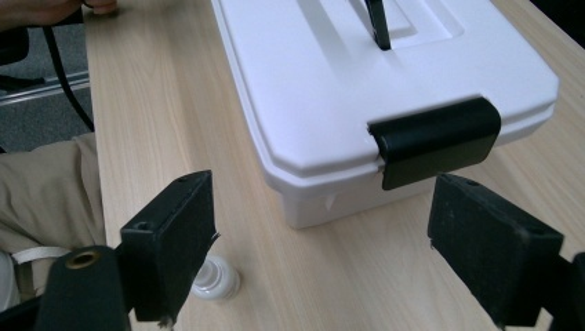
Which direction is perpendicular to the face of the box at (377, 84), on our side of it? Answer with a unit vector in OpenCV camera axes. (0.03, -0.44, -0.90)
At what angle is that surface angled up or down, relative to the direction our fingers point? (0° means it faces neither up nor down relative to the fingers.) up by 44 degrees
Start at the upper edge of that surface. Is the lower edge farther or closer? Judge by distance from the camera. closer
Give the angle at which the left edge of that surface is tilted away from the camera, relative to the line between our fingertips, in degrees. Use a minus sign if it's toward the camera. -1
